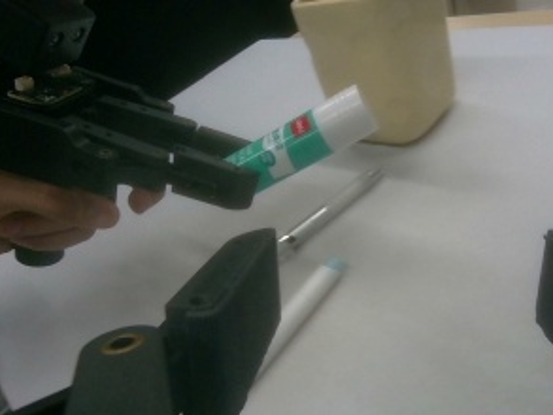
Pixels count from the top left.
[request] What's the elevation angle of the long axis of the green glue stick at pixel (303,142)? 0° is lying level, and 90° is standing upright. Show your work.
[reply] Ends: left (236,177); right (369,107)
Axis, right to left (right, down, forward): (-0.83, 0.42, 0.37)
Up: (-0.41, -0.73, -0.54)
Result: 10 deg.
